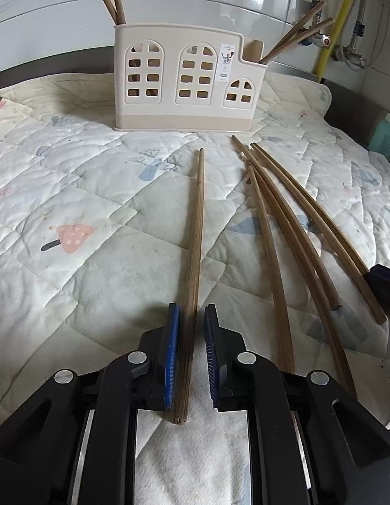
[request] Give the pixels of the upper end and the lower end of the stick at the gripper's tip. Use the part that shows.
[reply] x=203, y=148 and x=179, y=424
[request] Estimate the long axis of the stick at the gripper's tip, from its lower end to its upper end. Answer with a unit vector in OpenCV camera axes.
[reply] [0.07, -0.79, 0.62]
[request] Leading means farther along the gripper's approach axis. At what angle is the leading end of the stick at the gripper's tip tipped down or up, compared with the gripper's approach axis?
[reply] 36° up.
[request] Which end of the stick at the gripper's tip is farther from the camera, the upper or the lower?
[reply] The upper end.
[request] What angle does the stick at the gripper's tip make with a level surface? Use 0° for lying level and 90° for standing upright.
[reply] 1°.
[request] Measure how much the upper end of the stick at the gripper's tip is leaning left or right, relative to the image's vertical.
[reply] 5° right.
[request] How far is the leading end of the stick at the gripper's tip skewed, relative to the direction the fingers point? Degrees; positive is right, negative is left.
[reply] 6
